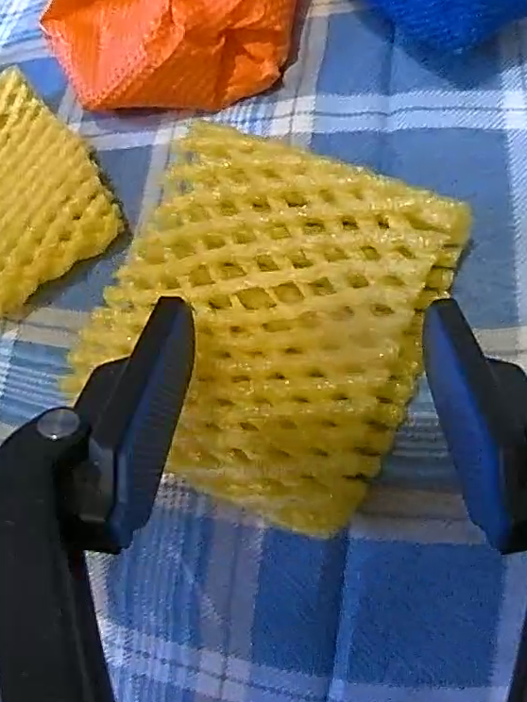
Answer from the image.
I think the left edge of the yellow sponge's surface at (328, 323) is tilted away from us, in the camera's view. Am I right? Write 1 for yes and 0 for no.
1
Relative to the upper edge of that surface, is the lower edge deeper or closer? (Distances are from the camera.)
closer
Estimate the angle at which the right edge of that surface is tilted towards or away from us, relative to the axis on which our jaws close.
11° towards
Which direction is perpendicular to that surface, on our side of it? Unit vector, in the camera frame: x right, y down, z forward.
[-0.26, -0.13, -0.96]
